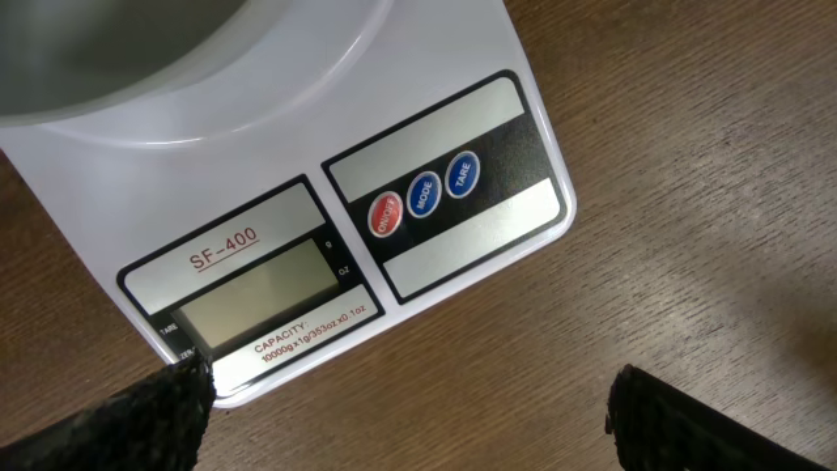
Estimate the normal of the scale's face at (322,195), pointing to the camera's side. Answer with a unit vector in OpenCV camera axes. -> [0.15, 0.26, -0.95]
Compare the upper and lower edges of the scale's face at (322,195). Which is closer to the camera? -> upper
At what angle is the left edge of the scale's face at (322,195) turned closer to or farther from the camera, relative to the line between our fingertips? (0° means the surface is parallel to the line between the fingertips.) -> closer by 9°
